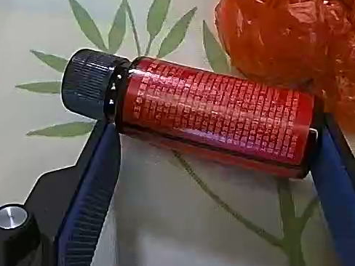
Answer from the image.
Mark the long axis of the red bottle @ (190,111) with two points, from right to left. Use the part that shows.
(317,145) and (65,70)
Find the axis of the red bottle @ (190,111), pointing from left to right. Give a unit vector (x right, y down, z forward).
x=0.93, y=0.29, z=-0.21
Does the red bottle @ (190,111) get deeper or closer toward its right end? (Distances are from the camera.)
closer
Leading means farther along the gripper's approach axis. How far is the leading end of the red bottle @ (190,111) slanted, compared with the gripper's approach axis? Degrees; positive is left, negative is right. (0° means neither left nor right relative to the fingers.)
74
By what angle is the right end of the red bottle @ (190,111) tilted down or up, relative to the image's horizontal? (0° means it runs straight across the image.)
17 degrees down
